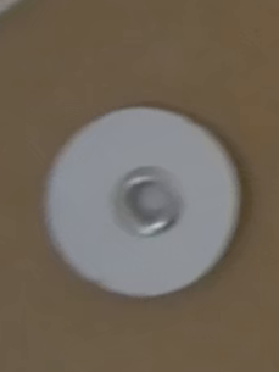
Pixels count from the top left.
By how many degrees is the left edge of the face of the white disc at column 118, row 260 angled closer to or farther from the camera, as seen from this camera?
17° farther
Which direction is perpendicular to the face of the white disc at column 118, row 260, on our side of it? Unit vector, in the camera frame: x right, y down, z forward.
(-0.28, -0.08, -0.96)
